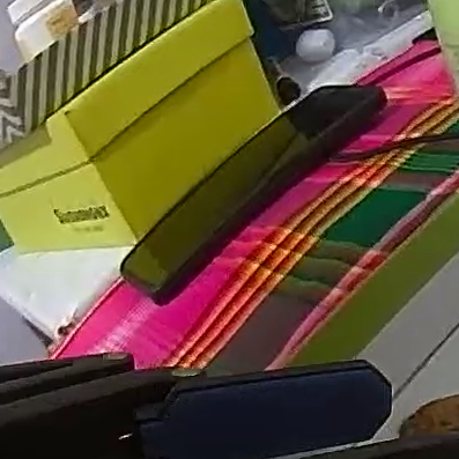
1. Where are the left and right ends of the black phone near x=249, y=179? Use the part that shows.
x=133, y=291 and x=376, y=80
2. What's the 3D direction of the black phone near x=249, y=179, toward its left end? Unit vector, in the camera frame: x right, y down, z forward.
x=-0.75, y=0.64, z=-0.19
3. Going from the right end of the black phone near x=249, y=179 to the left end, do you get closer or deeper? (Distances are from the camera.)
closer
